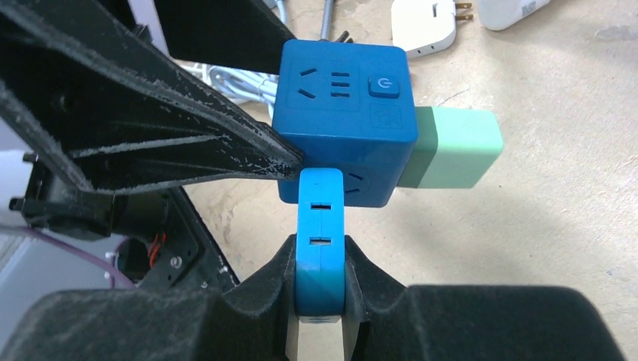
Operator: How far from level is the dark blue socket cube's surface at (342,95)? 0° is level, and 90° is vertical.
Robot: 34°.
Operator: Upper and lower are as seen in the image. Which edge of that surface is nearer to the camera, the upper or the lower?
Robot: The lower edge.
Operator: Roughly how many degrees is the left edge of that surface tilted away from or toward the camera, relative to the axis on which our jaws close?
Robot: 3° toward the camera.
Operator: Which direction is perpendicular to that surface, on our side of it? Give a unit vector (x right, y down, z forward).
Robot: [0.05, -0.51, -0.86]
